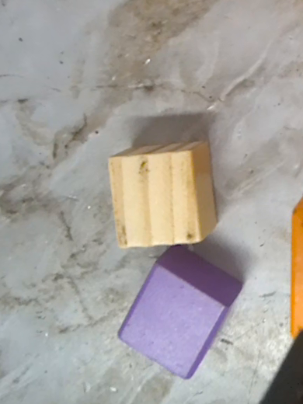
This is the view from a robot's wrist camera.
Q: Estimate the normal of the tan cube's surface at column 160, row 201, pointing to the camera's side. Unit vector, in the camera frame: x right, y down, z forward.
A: [-0.45, 0.31, -0.84]
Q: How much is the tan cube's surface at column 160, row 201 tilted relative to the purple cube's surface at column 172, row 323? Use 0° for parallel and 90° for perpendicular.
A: 1°.
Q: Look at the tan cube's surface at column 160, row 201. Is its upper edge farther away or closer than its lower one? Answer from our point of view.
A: Closer.
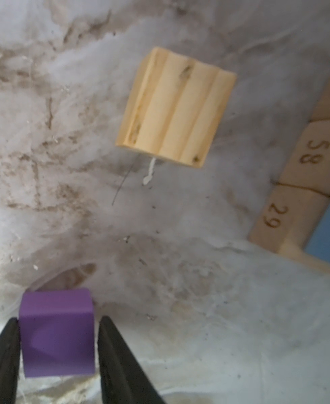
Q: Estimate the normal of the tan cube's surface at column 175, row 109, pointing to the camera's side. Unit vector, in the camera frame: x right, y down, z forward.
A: [0.40, 0.20, -0.89]
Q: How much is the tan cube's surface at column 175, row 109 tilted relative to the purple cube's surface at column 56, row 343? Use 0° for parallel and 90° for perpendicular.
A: 6°.
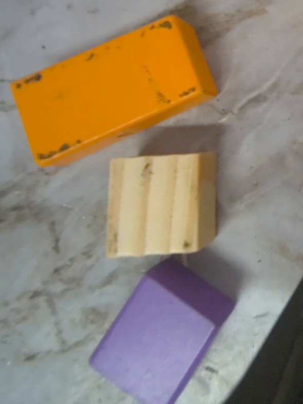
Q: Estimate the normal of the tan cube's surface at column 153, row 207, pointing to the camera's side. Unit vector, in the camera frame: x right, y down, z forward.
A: [-0.51, 0.14, -0.85]
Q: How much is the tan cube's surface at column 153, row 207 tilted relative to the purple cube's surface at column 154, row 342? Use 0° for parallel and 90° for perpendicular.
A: 1°.
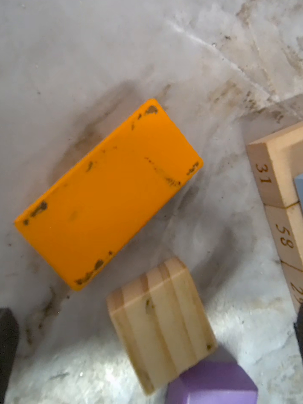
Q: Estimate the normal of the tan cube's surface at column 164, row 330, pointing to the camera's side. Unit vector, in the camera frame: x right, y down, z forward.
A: [0.22, 0.12, -0.97]
